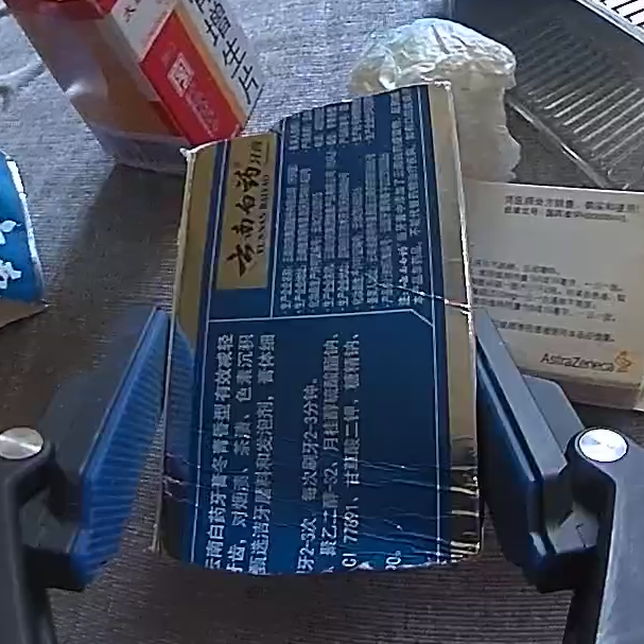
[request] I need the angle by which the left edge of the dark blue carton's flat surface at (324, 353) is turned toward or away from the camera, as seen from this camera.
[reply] Away from the camera by 17 deg.
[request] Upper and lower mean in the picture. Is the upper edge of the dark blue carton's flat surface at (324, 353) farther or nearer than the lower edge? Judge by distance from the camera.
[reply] Farther.
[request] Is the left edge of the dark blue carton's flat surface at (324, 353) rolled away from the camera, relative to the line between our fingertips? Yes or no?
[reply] Yes.
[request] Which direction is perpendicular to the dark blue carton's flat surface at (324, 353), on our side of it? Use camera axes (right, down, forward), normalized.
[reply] (-0.28, -0.30, -0.91)
